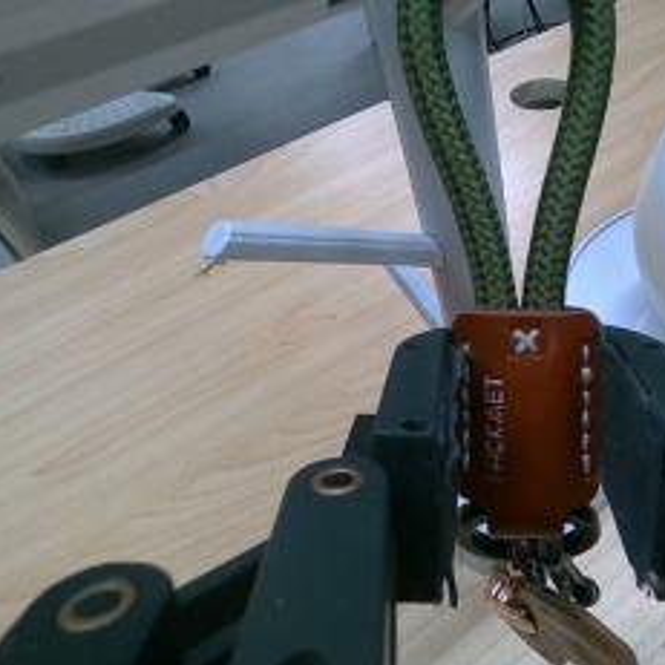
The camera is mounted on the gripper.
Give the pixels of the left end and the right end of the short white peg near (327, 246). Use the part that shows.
(202, 238) and (442, 253)
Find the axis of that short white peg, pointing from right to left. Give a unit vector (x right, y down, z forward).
x=-0.74, y=0.06, z=-0.67
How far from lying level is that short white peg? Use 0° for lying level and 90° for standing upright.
38 degrees
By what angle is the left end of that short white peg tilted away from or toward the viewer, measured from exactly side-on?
toward by 44 degrees
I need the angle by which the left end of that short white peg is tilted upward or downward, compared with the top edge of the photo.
up by 4 degrees
